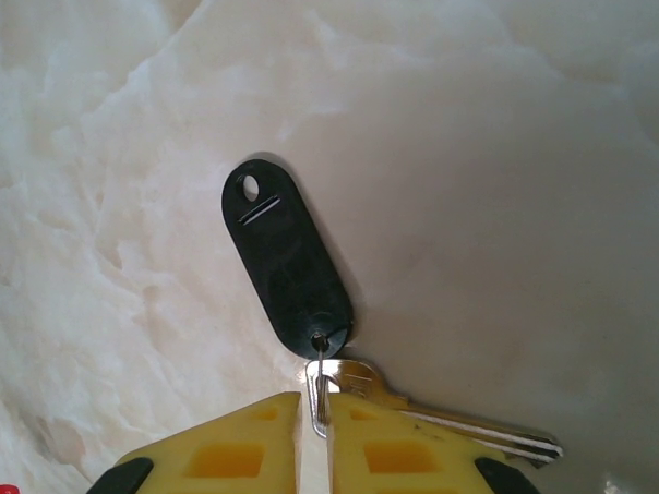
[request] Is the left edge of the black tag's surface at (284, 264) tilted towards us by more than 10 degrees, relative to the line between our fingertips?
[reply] no
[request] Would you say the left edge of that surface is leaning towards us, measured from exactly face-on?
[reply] no
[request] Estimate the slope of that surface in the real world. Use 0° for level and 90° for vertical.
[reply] 2 degrees
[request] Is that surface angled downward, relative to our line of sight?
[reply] yes
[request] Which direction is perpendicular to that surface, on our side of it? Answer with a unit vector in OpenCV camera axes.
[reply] (-0.49, 0.16, -0.86)
